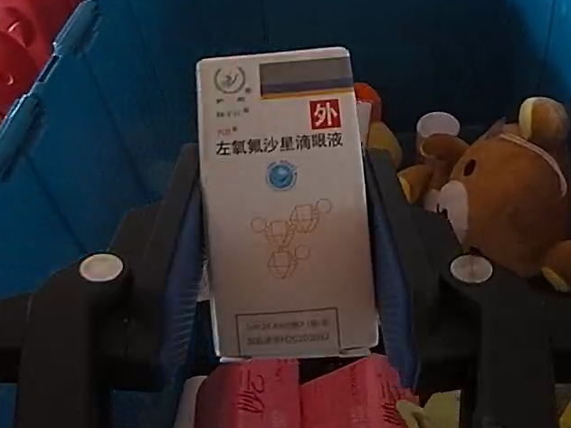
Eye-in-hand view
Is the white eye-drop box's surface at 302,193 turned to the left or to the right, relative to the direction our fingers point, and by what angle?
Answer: Left by 5 deg
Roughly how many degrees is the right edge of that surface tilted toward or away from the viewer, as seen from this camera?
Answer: Toward by 2 deg
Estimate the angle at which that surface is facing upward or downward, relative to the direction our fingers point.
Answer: Up by 34 deg
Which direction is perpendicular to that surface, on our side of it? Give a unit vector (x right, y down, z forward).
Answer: x=-0.06, y=0.01, z=-1.00
